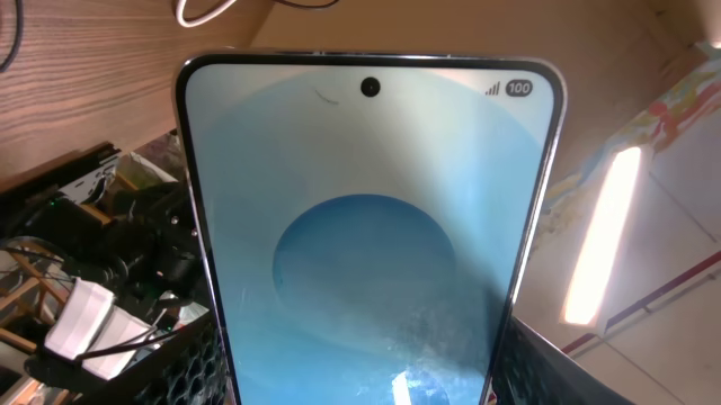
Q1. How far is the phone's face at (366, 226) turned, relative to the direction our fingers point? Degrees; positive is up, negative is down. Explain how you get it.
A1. Normal (right, down, forward): [0.00, 0.38, -0.92]
Fingers: [0.00, -0.44, 0.90]
Result: 3

